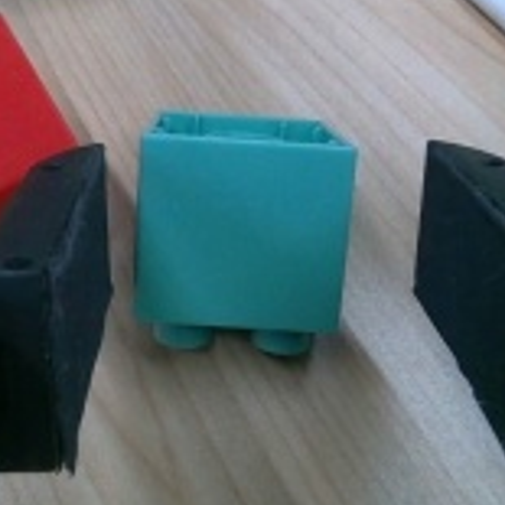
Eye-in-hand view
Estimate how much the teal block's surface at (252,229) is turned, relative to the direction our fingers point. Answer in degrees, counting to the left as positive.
2
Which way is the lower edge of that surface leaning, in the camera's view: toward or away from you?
away
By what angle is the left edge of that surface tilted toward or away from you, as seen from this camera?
toward by 2 deg
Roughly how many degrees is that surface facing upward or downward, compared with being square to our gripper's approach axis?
up by 9 deg
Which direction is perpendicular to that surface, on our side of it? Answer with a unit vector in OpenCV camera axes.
[0.04, 0.29, -0.96]
